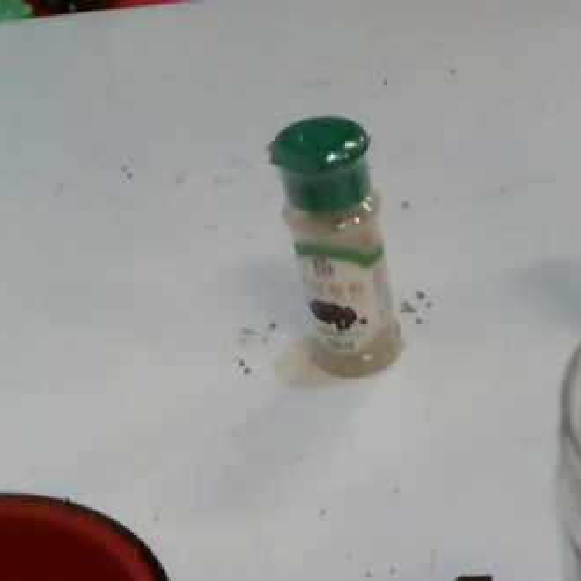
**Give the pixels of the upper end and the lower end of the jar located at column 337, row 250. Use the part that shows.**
column 312, row 118 and column 361, row 374

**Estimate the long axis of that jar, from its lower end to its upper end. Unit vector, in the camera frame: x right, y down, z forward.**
x=-0.17, y=-0.83, z=-0.54

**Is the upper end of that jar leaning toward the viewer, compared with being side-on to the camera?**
yes

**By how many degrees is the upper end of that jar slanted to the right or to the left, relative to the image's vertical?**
11 degrees left

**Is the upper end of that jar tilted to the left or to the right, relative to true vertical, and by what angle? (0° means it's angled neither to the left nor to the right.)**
3 degrees right

